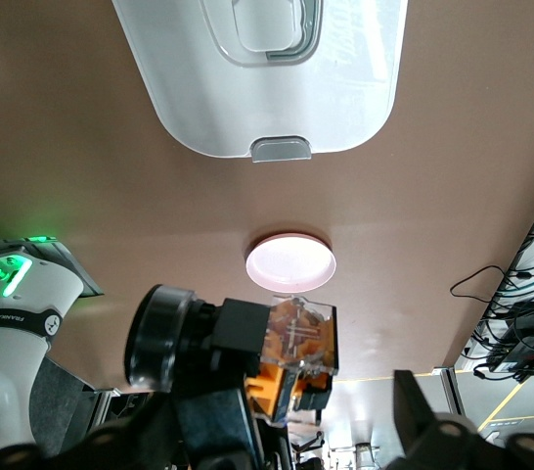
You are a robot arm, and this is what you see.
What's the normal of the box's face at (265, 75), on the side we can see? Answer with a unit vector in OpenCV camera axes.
x=-0.02, y=0.73, z=-0.69
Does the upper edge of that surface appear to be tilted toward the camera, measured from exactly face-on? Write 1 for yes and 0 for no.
1
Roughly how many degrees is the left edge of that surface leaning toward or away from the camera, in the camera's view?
2° away.
